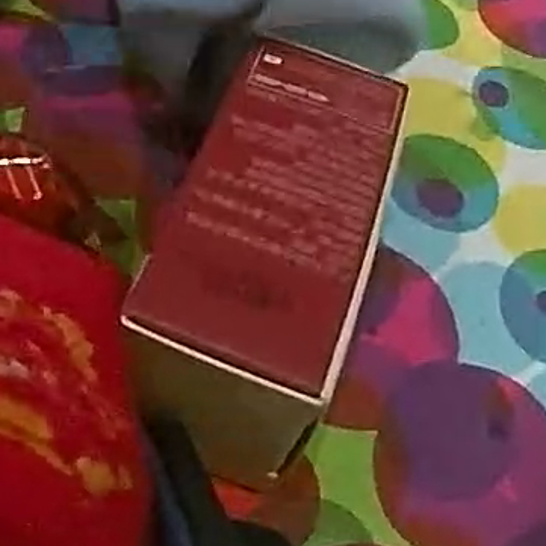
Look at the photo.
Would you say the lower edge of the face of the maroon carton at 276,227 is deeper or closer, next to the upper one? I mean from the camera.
closer
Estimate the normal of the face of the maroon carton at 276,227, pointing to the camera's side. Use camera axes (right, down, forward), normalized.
[0.25, -0.58, -0.77]
